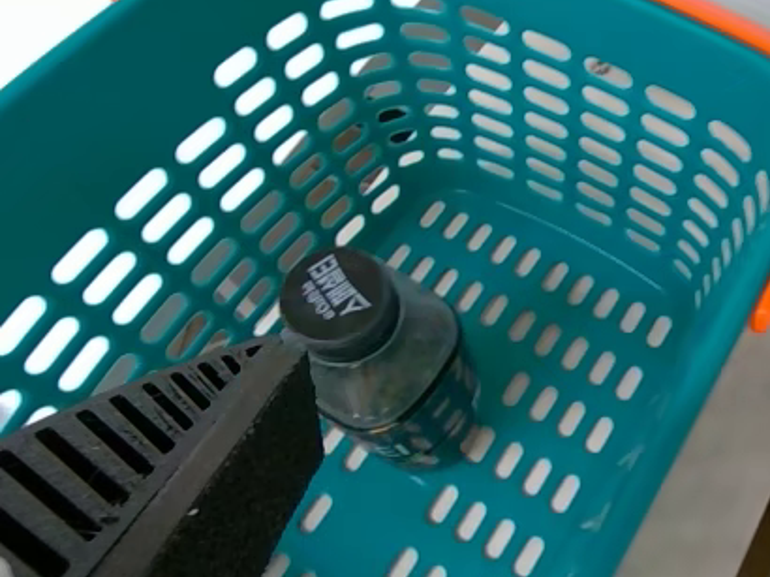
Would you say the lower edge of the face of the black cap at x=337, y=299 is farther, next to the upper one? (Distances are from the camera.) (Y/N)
N
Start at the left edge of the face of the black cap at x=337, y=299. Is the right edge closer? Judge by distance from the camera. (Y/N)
Y
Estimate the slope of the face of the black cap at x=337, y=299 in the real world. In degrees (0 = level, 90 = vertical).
3 degrees
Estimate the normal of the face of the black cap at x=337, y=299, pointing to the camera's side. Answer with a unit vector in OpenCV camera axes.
x=-0.23, y=-0.44, z=-0.87
